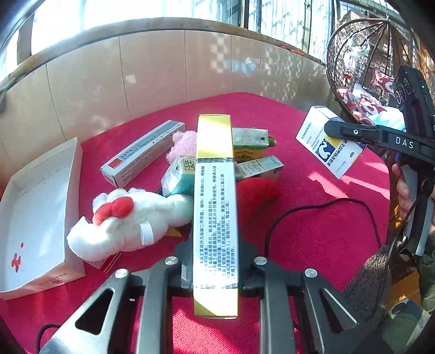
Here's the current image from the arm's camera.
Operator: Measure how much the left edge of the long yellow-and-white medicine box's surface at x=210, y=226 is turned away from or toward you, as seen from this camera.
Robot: 3 deg away
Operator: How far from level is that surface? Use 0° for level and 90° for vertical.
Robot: 22 deg
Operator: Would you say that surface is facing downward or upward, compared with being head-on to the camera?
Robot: up
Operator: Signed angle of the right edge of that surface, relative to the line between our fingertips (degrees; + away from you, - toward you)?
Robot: -2
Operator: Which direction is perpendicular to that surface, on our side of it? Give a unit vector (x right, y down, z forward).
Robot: [-0.01, -0.43, -0.90]
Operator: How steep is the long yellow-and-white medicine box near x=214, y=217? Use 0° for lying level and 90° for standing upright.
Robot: 22 deg
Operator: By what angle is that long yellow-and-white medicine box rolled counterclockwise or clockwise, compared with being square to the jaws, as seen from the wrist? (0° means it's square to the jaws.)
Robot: 0 deg
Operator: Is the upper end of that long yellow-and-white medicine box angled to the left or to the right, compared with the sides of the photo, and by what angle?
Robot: 0 deg
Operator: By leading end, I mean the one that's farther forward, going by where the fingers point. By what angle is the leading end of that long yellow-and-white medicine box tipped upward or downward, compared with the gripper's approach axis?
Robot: 52 deg up
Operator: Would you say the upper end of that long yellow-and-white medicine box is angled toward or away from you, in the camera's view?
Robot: away
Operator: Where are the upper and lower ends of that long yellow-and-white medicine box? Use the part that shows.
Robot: x=214, y=113 and x=214, y=319
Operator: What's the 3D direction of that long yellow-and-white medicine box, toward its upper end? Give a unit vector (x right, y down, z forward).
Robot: [0.00, -0.90, 0.43]
